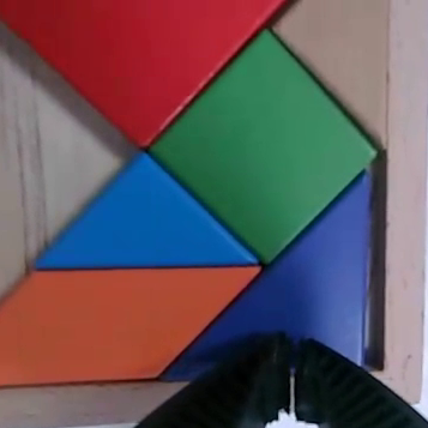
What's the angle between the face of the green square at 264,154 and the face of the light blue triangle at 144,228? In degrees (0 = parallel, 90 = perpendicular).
1 degree
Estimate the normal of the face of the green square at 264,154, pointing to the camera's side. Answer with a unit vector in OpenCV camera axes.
(-0.06, 0.06, -1.00)
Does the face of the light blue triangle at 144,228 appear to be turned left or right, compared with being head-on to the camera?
Left
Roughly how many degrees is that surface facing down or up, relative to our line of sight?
Down by 6 degrees
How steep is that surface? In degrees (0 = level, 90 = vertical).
4 degrees
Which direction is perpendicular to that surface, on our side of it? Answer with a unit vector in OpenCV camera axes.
(-0.07, 0.08, -0.99)
